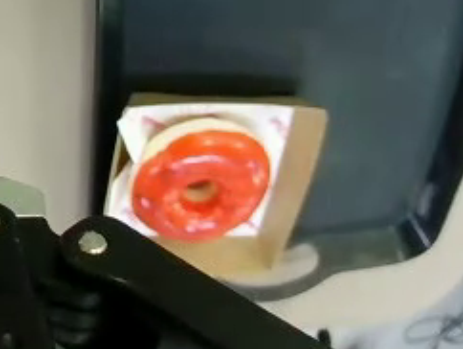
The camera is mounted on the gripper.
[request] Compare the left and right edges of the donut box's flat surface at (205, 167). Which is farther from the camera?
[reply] Right
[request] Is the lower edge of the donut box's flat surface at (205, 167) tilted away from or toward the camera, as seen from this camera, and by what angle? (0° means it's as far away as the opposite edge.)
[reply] Away by 35°
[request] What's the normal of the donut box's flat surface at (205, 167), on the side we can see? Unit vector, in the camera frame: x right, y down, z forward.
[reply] [0.28, 0.56, -0.78]
